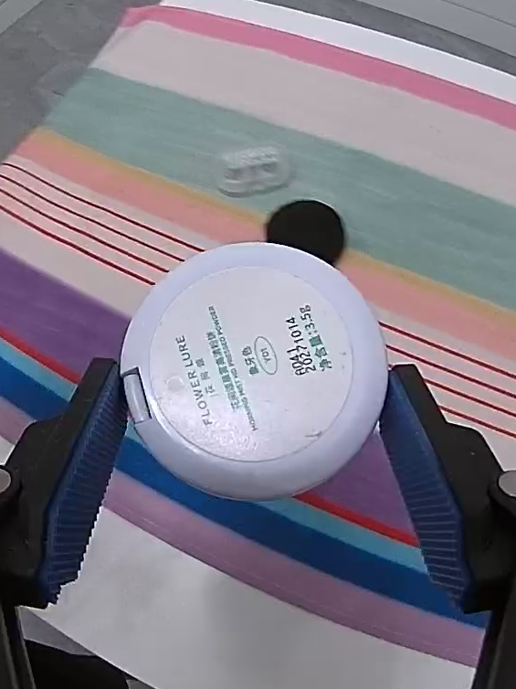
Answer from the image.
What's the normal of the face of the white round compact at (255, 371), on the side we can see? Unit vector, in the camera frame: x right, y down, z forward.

[-0.01, -0.28, -0.96]

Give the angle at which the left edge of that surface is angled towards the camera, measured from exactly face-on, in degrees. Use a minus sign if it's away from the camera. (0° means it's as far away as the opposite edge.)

-1

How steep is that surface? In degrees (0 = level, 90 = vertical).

6°

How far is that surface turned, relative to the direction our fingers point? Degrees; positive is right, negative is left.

-3

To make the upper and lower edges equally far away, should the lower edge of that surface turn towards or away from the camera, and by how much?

turn it 13° away from the camera

